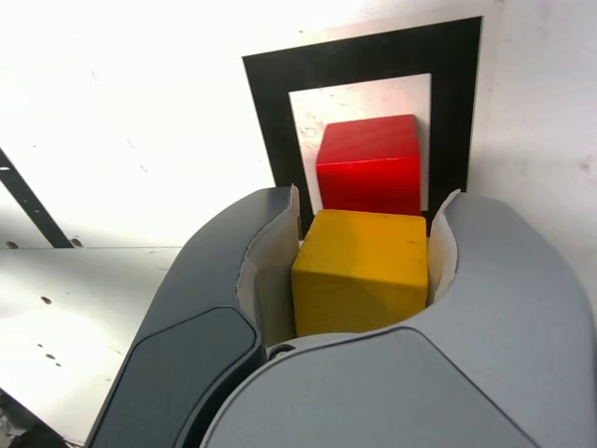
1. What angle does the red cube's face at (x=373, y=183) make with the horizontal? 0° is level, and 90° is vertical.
2 deg
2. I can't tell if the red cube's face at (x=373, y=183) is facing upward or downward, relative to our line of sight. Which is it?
down
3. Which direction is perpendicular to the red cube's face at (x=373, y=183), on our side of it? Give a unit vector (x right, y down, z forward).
x=-0.22, y=0.60, z=-0.77
